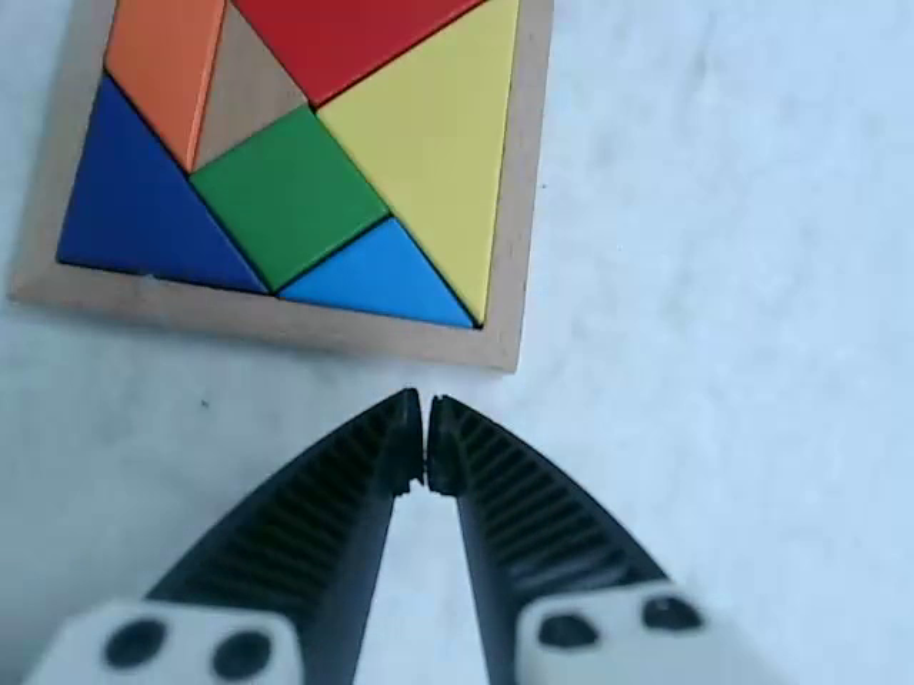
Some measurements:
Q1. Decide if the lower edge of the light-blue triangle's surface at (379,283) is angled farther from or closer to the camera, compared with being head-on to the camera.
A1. Closer.

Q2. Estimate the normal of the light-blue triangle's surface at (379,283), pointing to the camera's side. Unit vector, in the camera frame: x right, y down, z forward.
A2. x=0.07, y=-0.16, z=-0.99

